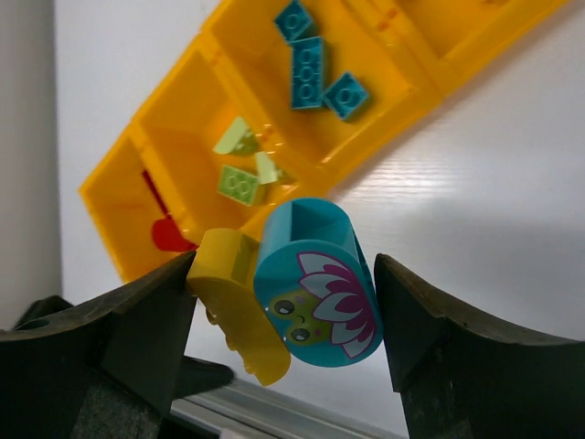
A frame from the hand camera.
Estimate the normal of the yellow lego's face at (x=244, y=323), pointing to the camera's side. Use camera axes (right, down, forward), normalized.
[-0.09, 0.50, -0.86]
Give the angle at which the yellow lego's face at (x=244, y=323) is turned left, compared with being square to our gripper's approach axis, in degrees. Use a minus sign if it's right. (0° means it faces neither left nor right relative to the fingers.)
4
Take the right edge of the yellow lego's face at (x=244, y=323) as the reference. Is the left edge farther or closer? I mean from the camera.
farther
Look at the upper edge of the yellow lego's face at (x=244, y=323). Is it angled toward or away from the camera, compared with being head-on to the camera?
toward
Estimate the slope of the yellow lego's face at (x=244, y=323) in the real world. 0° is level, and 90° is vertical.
33°
